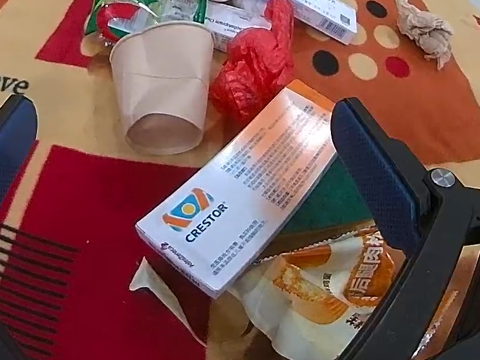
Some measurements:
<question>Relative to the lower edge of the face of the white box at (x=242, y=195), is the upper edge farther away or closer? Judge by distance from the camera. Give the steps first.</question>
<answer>Normal (right, down, forward): (0.08, -0.51, -0.86)
Result: farther away</answer>
